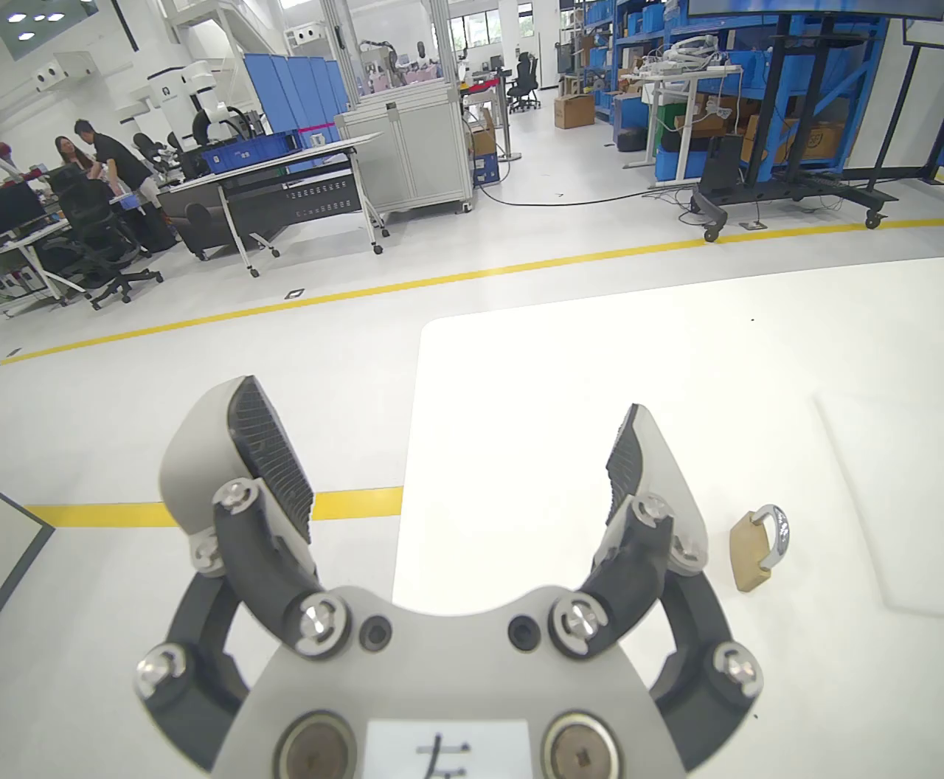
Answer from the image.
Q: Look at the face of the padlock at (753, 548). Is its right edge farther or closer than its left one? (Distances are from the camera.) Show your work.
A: Normal (right, down, forward): (-0.97, -0.16, 0.21)
Result: closer
